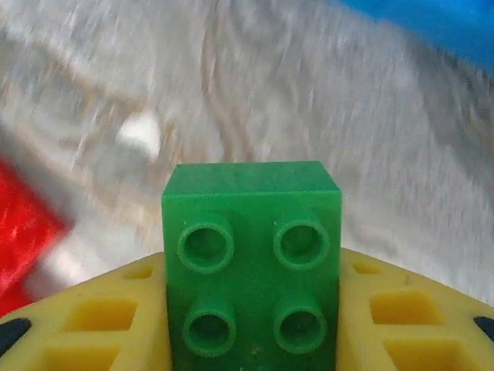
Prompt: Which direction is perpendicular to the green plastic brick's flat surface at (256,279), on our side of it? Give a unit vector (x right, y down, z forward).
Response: (0.06, 0.25, -0.97)

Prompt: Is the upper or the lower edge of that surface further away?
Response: lower

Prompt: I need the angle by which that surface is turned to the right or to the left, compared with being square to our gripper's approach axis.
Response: 4 deg right

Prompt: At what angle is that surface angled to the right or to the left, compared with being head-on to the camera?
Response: 5 deg right

